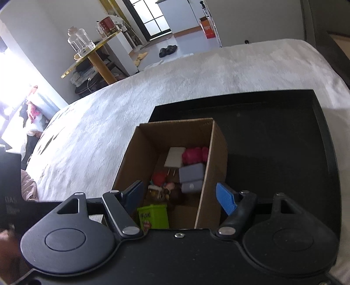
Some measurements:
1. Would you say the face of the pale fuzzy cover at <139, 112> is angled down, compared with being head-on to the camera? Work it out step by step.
Normal (right, down, forward): [-0.41, -0.58, -0.71]
Result: No.
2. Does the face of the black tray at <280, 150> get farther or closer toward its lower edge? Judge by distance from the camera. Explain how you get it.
Normal (right, down, forward): [-0.41, -0.54, -0.74]
Result: Closer.
